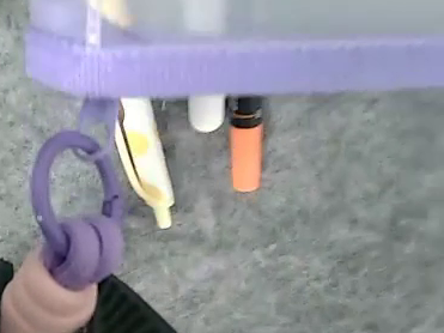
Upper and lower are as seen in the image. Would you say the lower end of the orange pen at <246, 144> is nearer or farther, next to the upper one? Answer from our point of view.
farther
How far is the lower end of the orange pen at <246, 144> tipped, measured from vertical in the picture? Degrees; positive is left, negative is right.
1
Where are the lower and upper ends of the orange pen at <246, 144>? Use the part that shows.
<245, 192> and <246, 96>
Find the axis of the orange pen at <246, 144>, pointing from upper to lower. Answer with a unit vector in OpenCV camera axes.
(0.02, 0.86, 0.50)
